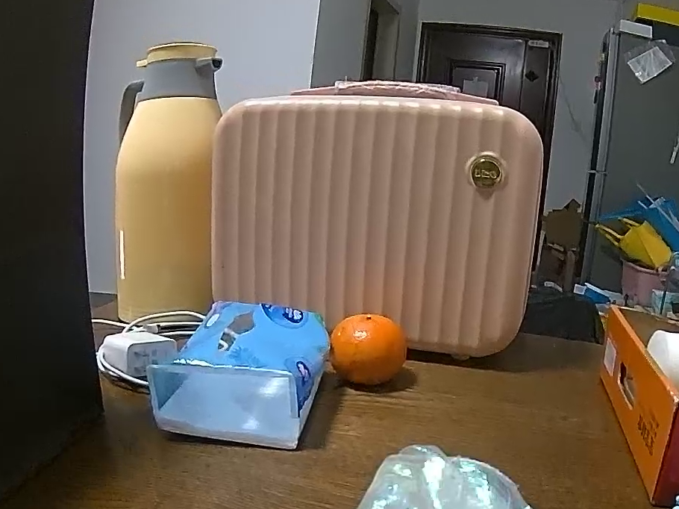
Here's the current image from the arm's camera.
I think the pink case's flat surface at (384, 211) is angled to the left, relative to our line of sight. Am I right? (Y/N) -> Y
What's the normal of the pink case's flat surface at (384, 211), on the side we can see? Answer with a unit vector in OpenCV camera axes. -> [-0.28, 0.16, -0.95]
